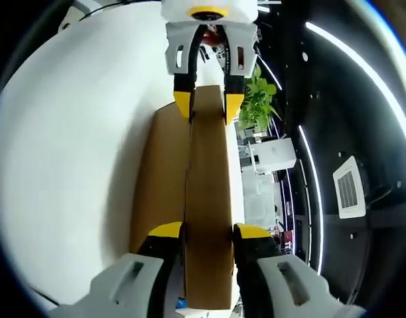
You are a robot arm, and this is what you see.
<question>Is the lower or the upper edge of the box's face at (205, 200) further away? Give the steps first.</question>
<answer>Normal (right, down, forward): (-0.13, -0.49, -0.86)
Result: the upper edge</answer>
